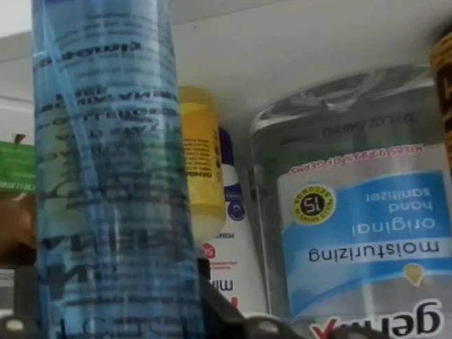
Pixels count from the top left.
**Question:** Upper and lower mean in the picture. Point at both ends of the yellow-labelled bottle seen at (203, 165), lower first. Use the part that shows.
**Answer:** (210, 243) and (196, 84)

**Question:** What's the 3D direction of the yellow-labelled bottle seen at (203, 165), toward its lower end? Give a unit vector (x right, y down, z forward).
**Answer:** (0.11, 0.94, -0.33)

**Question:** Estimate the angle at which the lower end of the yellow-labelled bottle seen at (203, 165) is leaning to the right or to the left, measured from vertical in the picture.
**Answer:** 5° right.

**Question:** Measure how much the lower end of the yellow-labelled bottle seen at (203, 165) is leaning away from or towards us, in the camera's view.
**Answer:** 20° towards.

